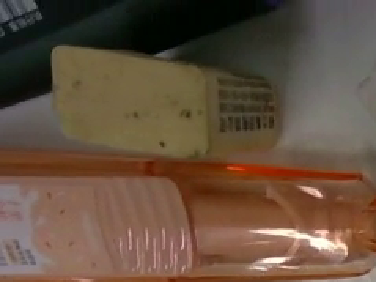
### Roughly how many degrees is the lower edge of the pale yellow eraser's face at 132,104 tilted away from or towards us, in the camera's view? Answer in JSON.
{"direction": "away", "degrees": 4}

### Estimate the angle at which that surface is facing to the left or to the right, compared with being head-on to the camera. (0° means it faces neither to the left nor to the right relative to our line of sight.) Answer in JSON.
{"direction": "left", "degrees": 28}

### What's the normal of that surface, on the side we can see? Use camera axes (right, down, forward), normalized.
(-0.41, 0.10, -0.91)

